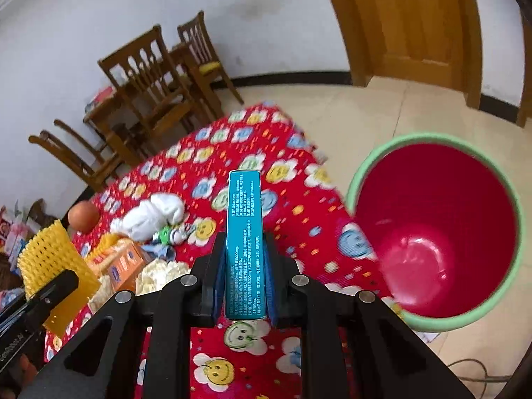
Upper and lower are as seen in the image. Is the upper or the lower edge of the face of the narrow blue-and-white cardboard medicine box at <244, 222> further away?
the upper edge

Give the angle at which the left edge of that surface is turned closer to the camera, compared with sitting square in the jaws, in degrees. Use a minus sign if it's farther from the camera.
-2

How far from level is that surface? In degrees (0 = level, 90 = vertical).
24°

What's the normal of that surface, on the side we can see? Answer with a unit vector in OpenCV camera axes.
(0.04, -0.52, -0.85)

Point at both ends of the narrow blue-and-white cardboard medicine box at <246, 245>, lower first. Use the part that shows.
<247, 320> and <245, 170>

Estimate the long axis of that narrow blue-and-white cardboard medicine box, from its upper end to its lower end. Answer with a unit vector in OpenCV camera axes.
(0.06, 0.86, -0.50)

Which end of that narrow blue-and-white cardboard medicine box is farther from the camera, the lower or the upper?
the upper end

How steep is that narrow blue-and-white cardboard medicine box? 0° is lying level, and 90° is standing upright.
10°

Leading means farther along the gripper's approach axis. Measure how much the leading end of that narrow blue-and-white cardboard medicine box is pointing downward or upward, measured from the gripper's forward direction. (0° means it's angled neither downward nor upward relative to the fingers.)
40° upward

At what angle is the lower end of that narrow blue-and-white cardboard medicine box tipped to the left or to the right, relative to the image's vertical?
1° to the right

